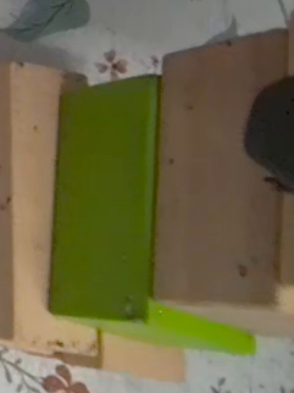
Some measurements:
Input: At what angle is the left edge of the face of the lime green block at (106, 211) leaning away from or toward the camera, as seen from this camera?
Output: away by 46°
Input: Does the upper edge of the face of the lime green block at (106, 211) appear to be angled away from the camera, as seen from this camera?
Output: yes
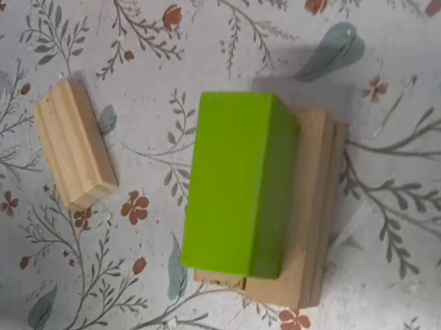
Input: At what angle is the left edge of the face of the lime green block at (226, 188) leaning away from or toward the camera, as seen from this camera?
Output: away by 27°
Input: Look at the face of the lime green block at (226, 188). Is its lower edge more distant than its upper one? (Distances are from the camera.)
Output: no
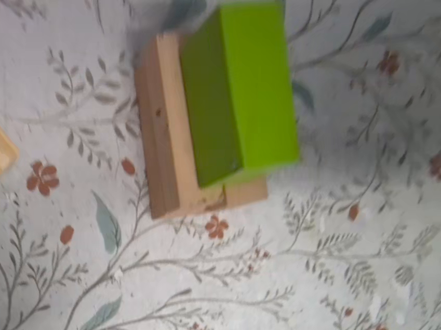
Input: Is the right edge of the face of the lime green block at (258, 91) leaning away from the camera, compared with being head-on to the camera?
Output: yes
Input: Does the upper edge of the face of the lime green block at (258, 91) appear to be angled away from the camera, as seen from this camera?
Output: yes
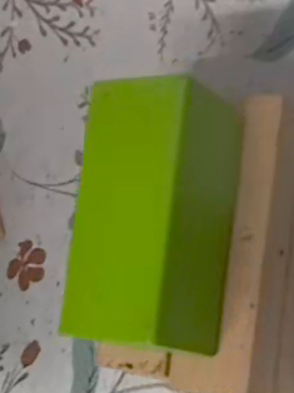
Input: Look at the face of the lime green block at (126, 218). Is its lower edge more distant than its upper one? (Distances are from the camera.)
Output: no
